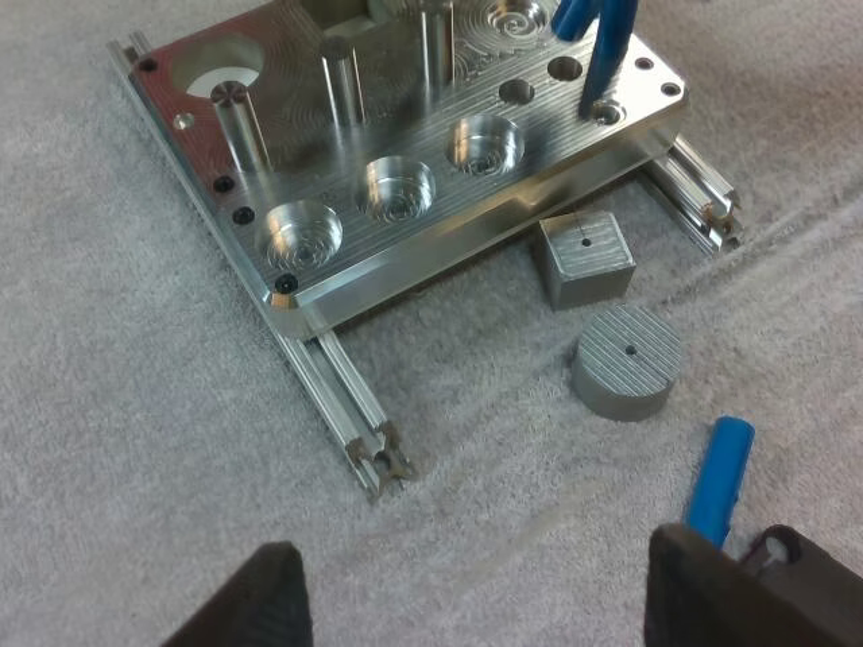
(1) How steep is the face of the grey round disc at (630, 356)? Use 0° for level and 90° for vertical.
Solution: 0°
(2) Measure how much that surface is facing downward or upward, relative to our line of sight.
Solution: Up by 28°
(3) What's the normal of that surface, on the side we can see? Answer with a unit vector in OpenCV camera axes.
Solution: [-0.03, -0.50, -0.87]
